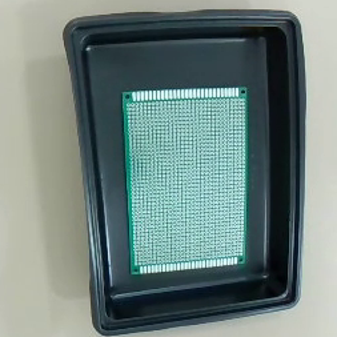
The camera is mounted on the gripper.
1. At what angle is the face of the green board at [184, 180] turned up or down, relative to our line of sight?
13 degrees down
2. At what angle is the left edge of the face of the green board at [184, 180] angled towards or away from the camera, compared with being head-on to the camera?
14 degrees towards the camera
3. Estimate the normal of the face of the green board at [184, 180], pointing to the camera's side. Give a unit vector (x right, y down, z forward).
x=0.21, y=0.19, z=-0.96
